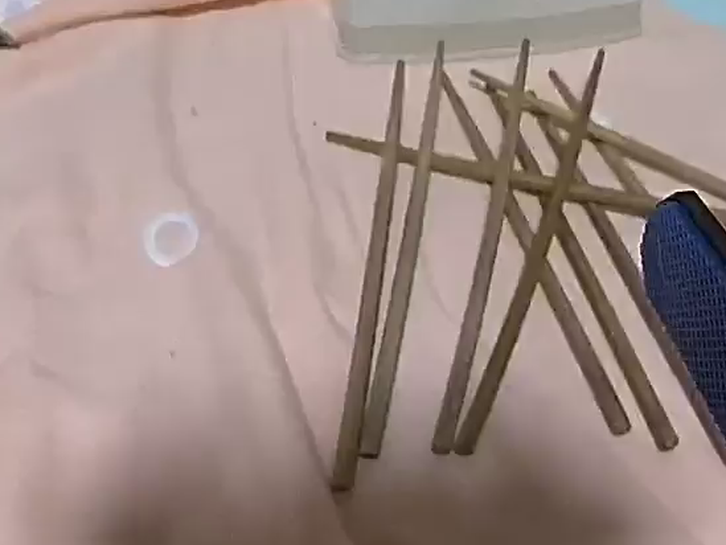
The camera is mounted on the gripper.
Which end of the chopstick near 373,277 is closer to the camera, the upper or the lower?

lower

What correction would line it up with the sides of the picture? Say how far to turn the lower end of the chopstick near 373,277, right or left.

turn it right by 8°

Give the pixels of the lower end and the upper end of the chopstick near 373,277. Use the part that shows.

340,490 and 401,61

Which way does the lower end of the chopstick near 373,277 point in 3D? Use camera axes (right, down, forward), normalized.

(-0.11, 0.74, -0.66)

